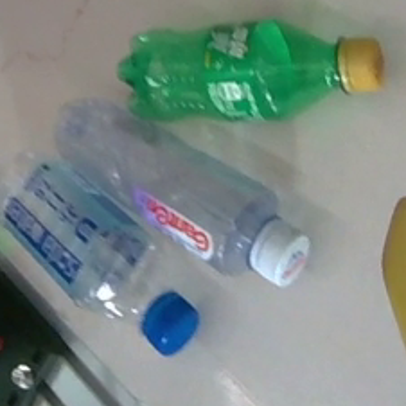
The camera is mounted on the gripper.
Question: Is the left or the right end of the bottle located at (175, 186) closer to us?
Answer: Right

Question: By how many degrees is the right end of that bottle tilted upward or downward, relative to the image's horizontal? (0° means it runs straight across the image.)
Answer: Down by 32°

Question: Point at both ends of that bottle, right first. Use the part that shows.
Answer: (303, 265) and (58, 115)

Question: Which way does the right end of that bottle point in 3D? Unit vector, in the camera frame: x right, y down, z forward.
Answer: x=0.77, y=0.45, z=-0.46

